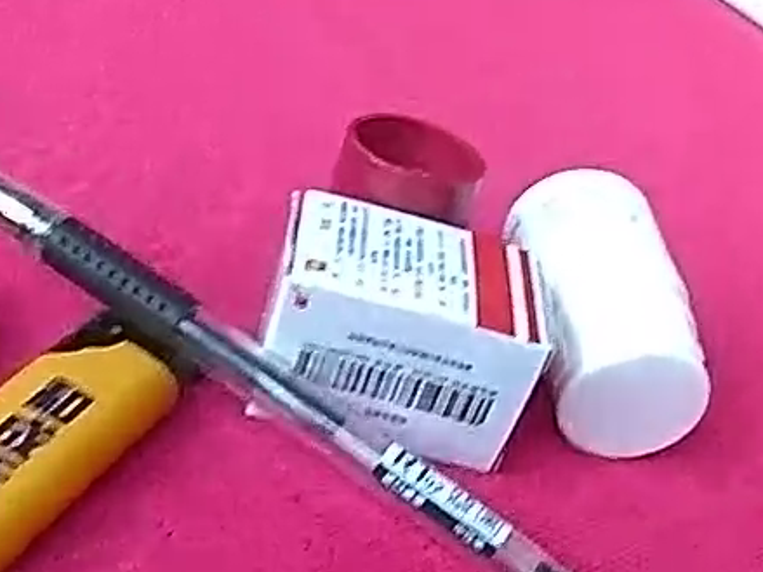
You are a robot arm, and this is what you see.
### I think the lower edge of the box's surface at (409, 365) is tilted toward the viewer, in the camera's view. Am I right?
no

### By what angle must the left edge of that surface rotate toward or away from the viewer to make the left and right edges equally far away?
turn it 1 degree toward the viewer

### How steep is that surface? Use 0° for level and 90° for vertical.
89 degrees

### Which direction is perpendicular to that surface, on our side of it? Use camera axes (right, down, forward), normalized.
(-0.03, 0.54, -0.84)

